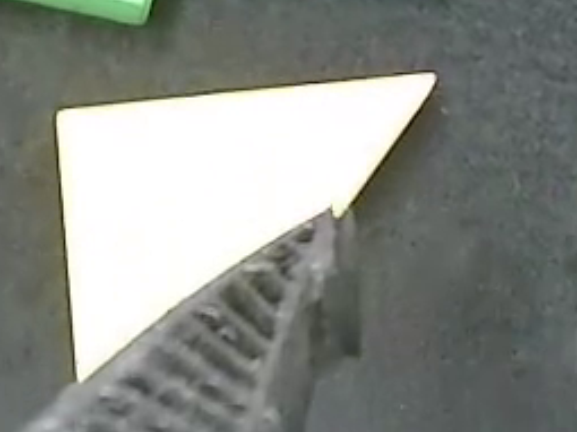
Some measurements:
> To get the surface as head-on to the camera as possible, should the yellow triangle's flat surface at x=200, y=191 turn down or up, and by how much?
turn it down by 20 degrees
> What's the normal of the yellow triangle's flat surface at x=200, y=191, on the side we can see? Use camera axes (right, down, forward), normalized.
x=0.08, y=-0.32, z=-0.94
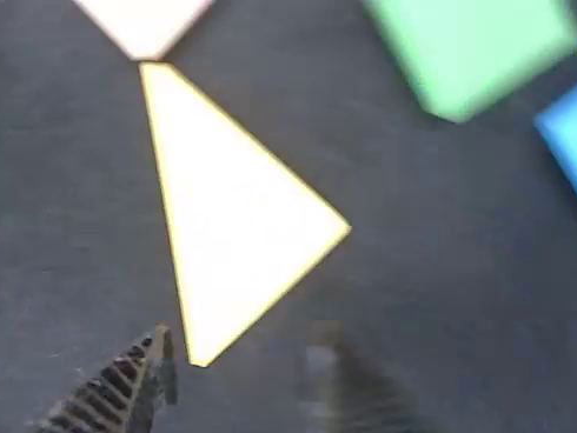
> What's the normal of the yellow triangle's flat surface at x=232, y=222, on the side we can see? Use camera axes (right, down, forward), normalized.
x=0.16, y=0.33, z=-0.93
